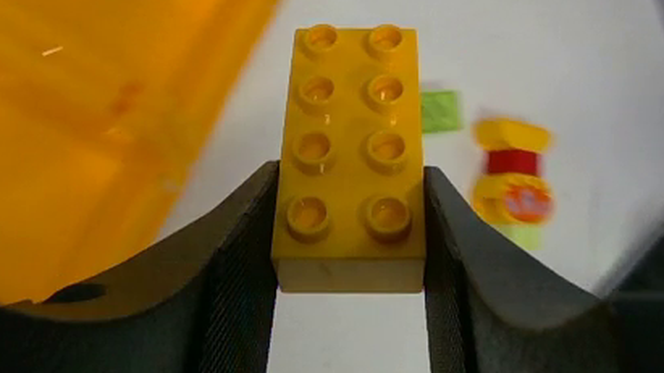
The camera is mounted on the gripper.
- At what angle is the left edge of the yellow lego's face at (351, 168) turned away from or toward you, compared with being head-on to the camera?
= 1 degree away.
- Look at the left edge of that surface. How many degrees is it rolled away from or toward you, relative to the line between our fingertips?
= 1 degree toward.
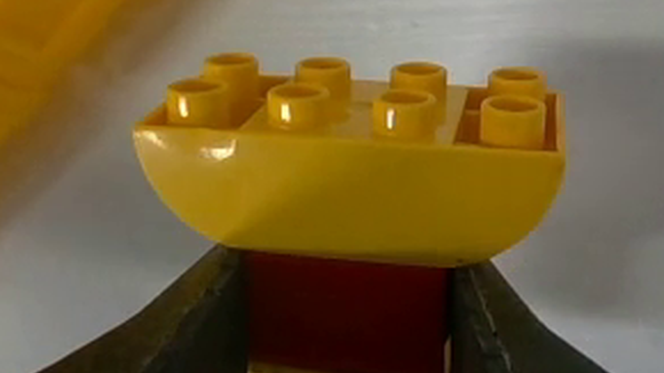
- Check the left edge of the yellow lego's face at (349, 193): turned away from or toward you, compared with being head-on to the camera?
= Away.
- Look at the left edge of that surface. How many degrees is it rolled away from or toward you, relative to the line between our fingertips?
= 7 degrees away.
